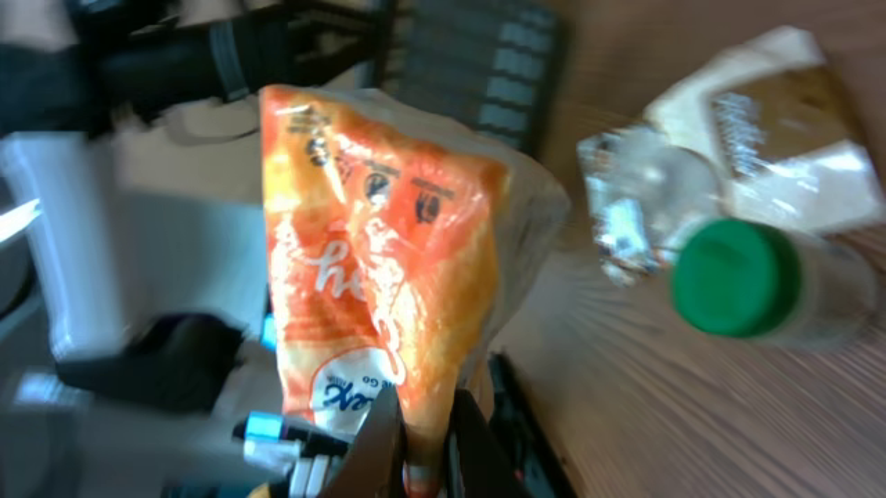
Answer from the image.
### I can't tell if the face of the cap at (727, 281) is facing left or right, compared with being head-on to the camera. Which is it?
Left.

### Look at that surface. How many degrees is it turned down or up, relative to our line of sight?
10° up.

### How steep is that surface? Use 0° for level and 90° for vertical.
1°.

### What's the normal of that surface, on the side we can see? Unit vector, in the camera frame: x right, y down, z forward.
[-0.93, -0.18, -0.32]

